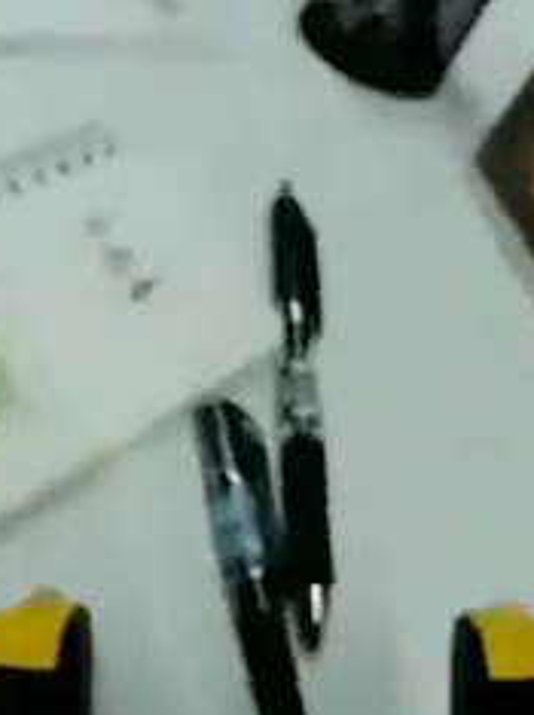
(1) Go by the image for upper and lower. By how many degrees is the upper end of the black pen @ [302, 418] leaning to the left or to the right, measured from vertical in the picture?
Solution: Left by 2 degrees.
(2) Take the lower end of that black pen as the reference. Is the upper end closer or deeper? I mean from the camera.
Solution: Deeper.
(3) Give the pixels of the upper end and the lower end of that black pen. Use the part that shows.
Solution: [293, 187] and [310, 649]
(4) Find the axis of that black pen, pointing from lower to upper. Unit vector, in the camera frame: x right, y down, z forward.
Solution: x=-0.01, y=-0.85, z=0.53
